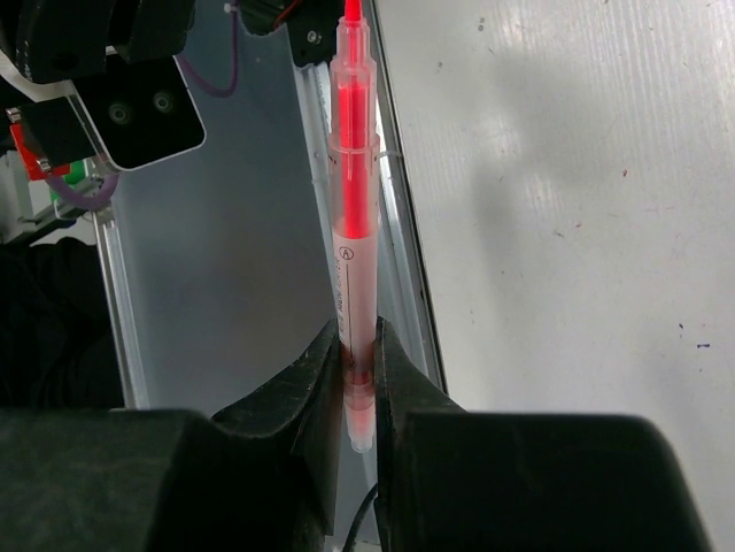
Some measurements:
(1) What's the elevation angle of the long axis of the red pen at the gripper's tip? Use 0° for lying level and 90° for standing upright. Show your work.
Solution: Ends: upper column 350, row 0; lower column 359, row 452
Axis, lower to upper (right, down, forward): (0.00, -0.72, -0.69)
Up: (-0.60, 0.10, -0.79)
Result: 28 degrees.
